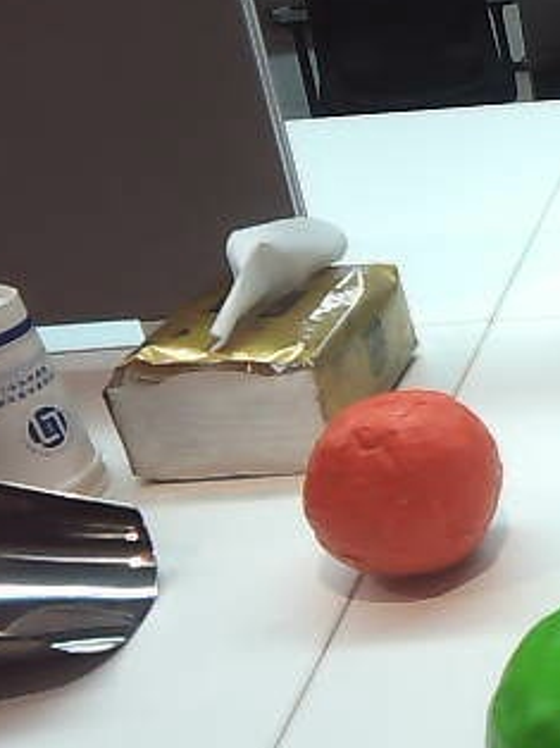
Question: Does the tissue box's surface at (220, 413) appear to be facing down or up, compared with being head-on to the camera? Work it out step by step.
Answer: Normal (right, down, forward): x=-0.37, y=0.44, z=-0.82
Result: Down.

